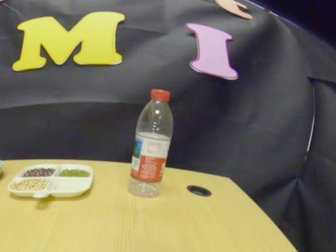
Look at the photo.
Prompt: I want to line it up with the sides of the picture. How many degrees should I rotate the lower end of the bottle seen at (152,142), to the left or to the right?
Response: turn it 9 deg right

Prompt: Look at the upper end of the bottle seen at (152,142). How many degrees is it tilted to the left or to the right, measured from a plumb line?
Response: 2 deg right

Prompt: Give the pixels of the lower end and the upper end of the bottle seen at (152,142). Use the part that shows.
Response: (142,196) and (159,89)

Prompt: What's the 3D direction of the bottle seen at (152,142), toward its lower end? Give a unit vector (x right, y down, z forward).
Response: [-0.16, 0.99, -0.02]

